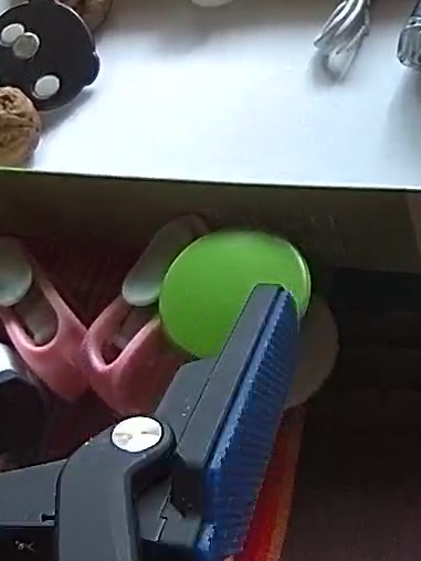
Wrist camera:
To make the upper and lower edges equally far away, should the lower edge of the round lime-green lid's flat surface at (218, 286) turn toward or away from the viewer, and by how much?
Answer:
Turn it 31° away from the viewer
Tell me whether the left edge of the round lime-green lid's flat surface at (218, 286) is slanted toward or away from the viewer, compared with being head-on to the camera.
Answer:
Away
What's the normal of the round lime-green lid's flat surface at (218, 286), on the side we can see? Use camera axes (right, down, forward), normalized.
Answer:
[-0.33, -0.49, -0.80]
